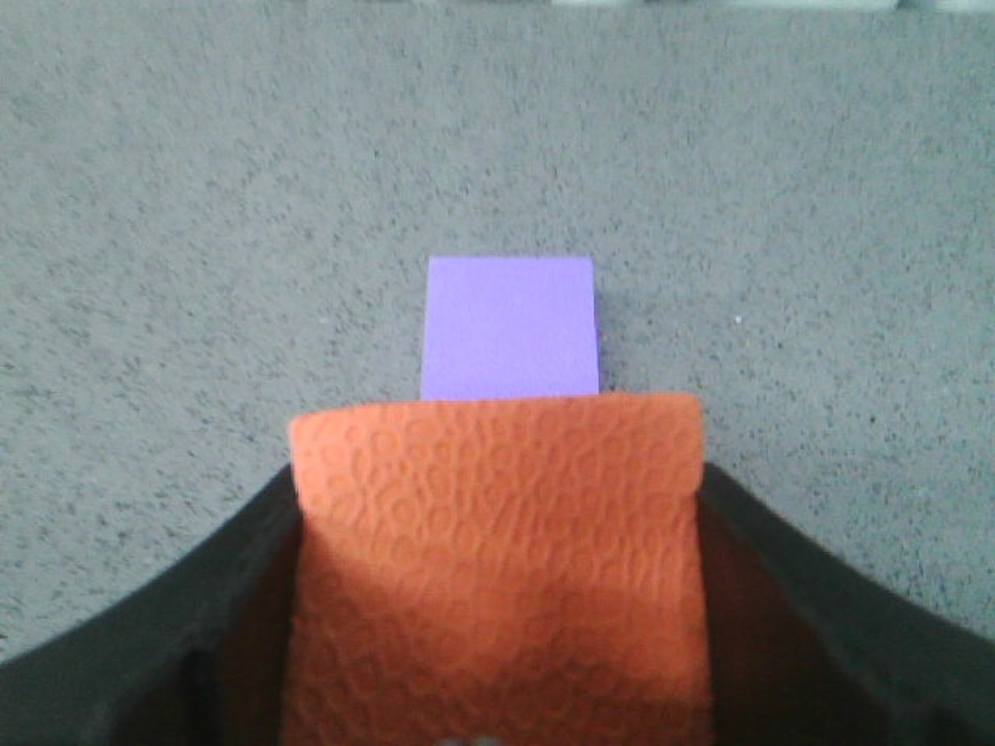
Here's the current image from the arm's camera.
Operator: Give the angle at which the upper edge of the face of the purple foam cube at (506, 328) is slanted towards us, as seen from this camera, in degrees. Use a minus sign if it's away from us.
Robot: -29
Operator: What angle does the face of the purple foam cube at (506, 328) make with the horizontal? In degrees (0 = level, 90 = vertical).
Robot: 1°
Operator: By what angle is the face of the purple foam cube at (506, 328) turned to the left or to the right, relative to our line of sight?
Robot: 0°
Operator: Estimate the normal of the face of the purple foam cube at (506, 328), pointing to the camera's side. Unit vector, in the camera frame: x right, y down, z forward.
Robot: (-0.02, -0.44, -0.90)
